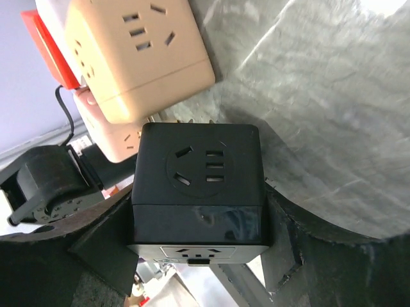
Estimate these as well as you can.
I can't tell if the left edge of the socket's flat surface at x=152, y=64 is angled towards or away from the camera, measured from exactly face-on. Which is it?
Towards the camera
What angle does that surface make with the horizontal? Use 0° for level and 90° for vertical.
88 degrees
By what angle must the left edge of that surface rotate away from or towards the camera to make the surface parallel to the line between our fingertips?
Turn it away from the camera by 33 degrees
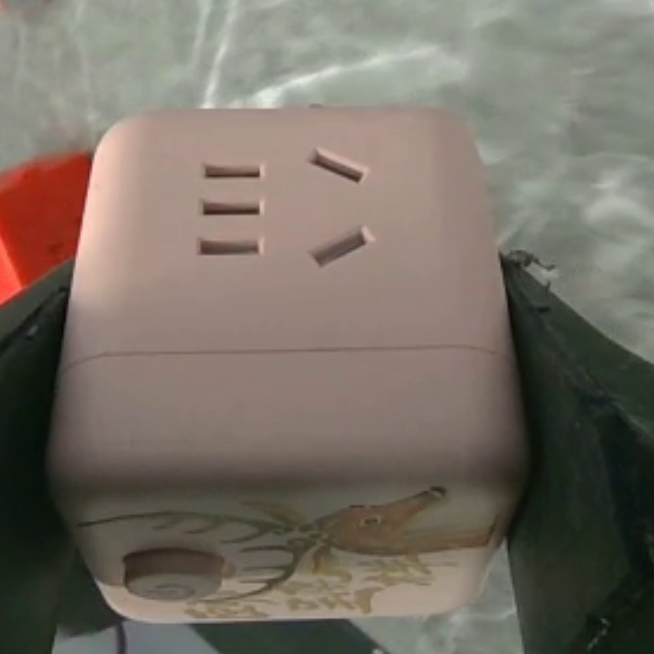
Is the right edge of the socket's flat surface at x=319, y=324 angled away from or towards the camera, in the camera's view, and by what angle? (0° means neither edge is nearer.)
Away from the camera by 1 degree
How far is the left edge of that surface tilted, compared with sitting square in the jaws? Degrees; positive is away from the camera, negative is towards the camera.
-2
